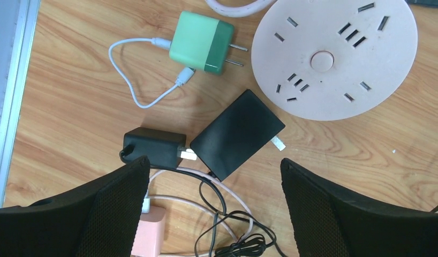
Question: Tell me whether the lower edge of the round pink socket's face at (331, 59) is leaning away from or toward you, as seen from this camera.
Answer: away

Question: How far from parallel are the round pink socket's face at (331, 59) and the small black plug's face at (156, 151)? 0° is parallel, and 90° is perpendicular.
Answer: 36°

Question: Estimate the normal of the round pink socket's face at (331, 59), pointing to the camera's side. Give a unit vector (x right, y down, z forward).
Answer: (-0.38, 0.59, -0.71)

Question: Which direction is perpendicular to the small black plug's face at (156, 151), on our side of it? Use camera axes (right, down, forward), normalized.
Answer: (-0.06, 0.13, -0.99)

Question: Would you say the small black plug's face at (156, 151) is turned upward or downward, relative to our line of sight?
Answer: down

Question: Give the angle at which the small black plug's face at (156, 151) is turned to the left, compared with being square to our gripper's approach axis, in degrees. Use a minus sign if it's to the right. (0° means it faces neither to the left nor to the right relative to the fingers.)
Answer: 5

